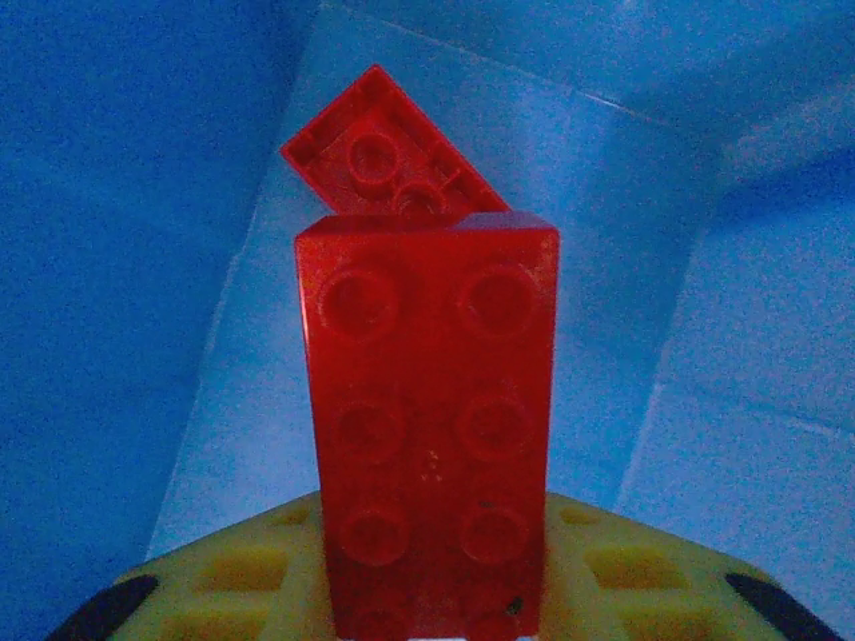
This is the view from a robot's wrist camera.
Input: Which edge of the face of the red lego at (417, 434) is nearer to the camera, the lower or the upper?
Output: Upper.
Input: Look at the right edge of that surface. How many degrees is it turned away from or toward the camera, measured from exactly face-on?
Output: Away by 2°.
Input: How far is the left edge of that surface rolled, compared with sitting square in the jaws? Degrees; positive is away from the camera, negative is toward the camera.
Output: -4
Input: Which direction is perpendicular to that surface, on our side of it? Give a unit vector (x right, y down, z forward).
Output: [0.05, 0.26, -0.97]
